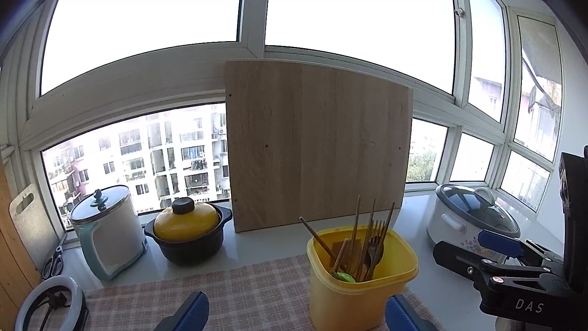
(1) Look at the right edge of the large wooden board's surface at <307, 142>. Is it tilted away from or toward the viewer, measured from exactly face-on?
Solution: away
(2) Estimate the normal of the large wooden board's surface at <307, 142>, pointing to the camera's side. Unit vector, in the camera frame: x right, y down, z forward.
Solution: [0.35, 0.17, -0.92]
